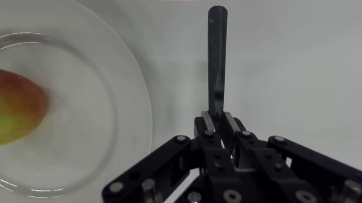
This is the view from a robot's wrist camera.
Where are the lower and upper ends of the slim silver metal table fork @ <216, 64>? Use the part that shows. <215, 117> and <217, 5>
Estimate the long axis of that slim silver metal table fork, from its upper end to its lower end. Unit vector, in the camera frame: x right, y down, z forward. [0.00, 0.99, 0.12]
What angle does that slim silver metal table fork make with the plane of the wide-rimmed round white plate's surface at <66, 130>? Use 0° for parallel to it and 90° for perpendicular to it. 0°
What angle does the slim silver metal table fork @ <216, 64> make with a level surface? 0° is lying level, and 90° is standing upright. 0°
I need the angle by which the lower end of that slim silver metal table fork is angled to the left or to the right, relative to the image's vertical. 1° to the left
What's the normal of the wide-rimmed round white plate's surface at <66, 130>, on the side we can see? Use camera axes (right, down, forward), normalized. [-0.02, 0.13, -0.99]
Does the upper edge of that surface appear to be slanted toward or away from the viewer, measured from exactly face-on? toward the viewer
